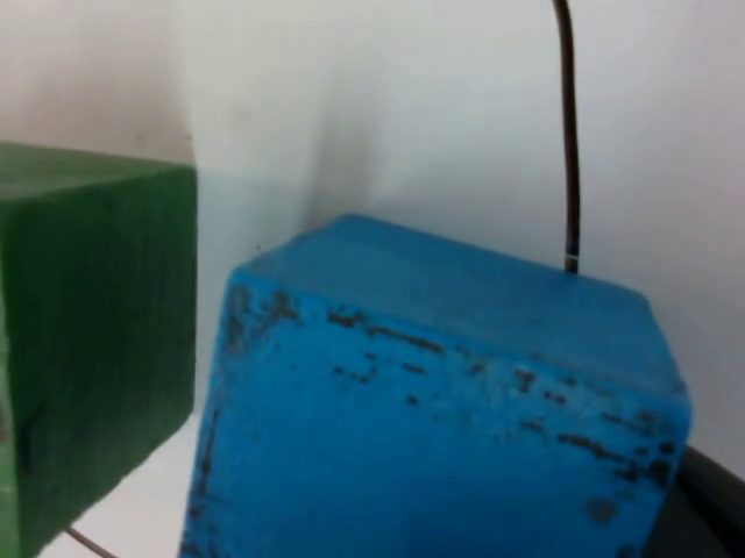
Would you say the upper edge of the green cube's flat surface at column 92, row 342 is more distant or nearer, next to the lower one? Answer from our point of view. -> nearer
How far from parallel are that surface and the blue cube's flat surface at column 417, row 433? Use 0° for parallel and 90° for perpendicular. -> 89 degrees
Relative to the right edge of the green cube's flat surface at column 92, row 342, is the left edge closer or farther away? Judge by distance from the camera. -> closer
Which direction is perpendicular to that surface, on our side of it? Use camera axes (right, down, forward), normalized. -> x=0.97, y=0.13, z=-0.18
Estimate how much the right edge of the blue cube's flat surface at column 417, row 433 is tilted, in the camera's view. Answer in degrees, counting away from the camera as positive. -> -8
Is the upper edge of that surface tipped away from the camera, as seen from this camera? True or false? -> false
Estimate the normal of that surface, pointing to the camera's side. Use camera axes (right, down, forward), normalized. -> x=-0.19, y=0.24, z=-0.95
